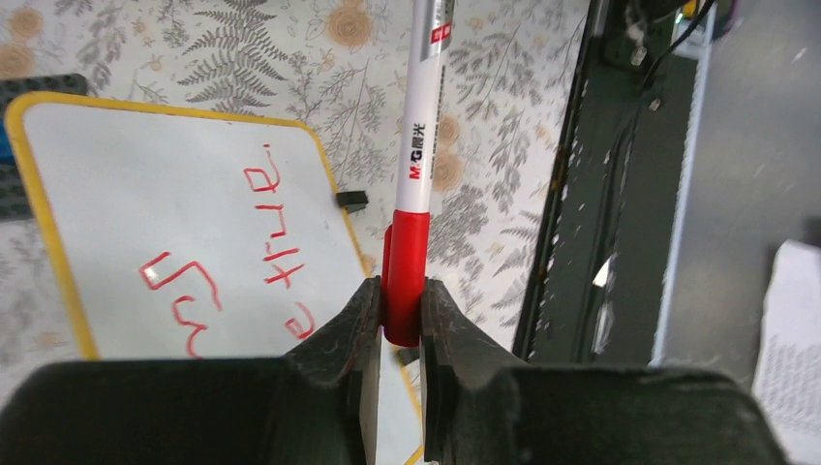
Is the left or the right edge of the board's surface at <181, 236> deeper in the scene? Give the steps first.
Normal (right, down, forward): (0.78, -0.33, -0.53)
Result: right
